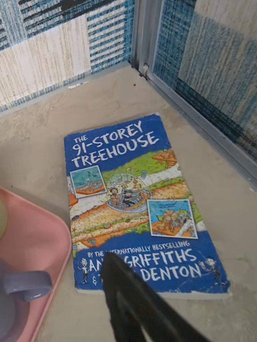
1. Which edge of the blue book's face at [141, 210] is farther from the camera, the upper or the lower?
upper
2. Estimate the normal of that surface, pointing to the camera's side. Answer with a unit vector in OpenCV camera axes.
(-0.04, -0.51, -0.86)
